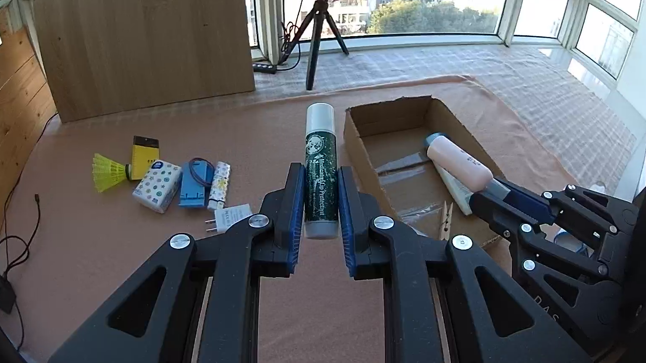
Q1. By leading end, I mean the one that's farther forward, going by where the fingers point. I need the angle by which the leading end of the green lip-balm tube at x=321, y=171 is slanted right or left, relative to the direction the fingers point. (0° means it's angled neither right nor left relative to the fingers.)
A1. 0°.

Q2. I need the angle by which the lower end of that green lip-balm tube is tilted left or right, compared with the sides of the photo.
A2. 0°.

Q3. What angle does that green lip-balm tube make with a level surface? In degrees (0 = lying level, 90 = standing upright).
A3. 13°.

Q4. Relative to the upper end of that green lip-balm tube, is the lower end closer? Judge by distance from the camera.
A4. Yes.

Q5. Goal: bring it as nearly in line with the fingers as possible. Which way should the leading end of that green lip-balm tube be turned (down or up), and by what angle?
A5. Turn it 35° down.

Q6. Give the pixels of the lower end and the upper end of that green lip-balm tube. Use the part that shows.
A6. x=321, y=239 and x=321, y=102

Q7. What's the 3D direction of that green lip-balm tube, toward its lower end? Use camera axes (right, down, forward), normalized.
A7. x=0.00, y=0.92, z=-0.39

